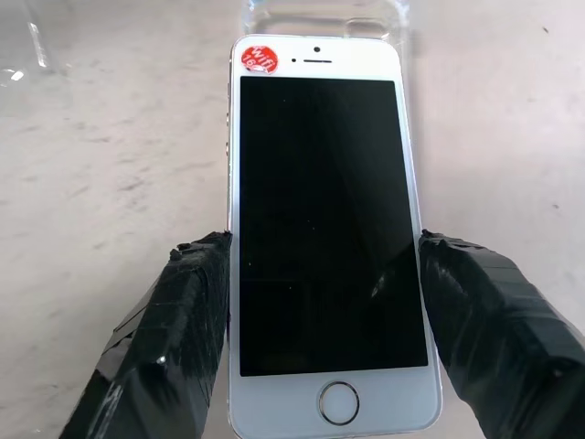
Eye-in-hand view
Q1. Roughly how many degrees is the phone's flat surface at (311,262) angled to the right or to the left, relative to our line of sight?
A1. 6 deg to the right

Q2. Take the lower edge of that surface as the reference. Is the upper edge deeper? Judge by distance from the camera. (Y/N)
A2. Y

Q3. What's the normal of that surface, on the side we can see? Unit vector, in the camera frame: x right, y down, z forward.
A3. x=0.04, y=-0.29, z=-0.96

